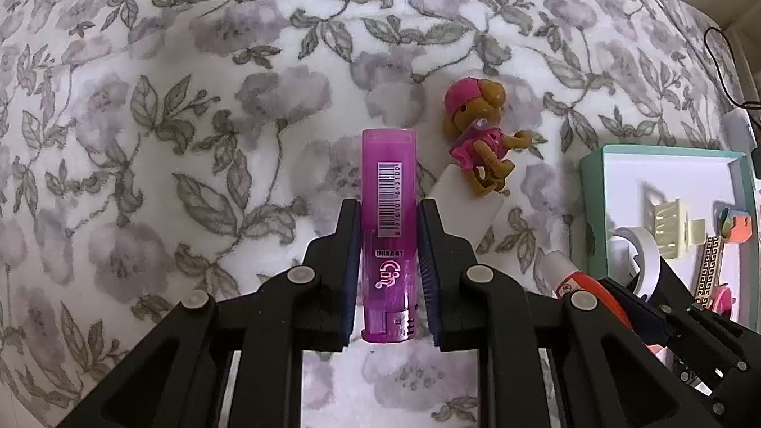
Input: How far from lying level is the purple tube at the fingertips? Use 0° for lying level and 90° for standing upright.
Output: 14°
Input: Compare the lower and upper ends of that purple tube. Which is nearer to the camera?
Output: The upper end
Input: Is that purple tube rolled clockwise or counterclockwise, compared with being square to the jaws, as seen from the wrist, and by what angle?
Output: 0°
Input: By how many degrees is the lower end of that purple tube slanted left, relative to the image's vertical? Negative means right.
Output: 0
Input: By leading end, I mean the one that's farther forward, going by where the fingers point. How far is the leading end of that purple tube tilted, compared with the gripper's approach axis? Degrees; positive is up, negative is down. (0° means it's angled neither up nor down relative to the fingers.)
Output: 65
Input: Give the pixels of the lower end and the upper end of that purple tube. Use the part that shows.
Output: [388, 342] and [388, 128]
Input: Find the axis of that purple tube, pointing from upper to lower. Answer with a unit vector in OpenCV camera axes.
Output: [0.00, 0.99, 0.10]
